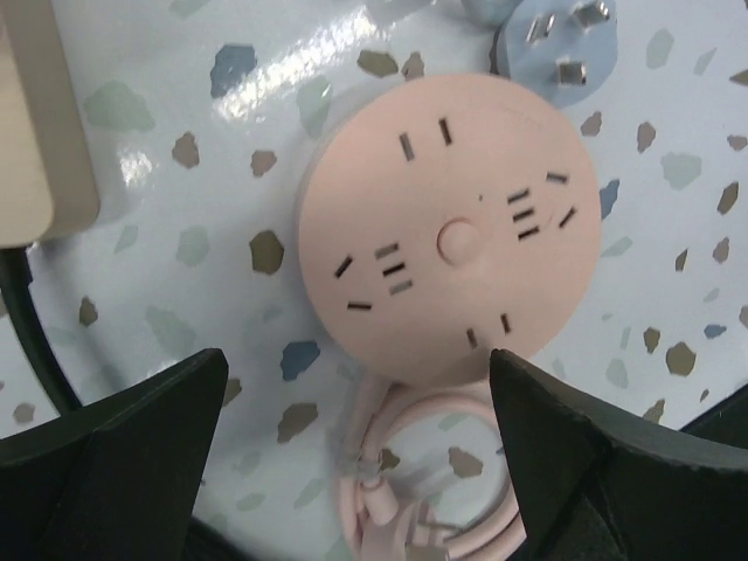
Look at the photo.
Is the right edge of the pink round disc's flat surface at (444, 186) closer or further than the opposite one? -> Further.
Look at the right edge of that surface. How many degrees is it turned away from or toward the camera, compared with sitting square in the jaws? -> 9 degrees away from the camera.
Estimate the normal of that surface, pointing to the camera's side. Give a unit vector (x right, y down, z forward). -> (0.16, 0.26, -0.95)
